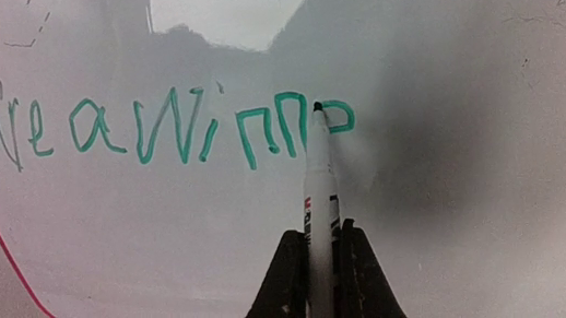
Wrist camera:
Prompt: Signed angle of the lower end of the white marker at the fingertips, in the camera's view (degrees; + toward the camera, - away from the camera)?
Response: 51

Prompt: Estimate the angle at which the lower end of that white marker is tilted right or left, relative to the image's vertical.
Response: Right by 2 degrees.

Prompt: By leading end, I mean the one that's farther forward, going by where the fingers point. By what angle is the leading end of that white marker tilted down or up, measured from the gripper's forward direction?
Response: Down by 5 degrees.

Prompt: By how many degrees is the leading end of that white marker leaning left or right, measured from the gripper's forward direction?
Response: Left by 1 degree.

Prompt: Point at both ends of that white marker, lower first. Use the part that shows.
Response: x=326, y=317 and x=317, y=102

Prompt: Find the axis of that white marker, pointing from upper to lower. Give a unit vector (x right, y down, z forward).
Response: [-0.06, 0.60, -0.80]

